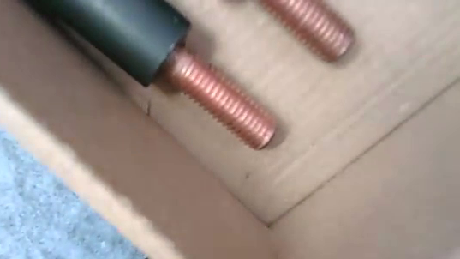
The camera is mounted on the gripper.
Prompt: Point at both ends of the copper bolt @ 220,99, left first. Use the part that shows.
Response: 169,57 and 270,139

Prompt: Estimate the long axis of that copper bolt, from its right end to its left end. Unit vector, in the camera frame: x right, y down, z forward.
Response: (-0.77, -0.61, -0.20)

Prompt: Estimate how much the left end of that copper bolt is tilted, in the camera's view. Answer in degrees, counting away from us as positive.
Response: -8

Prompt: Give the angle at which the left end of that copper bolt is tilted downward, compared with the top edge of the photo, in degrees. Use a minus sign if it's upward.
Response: -39

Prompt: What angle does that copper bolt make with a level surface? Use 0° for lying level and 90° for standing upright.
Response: 3°

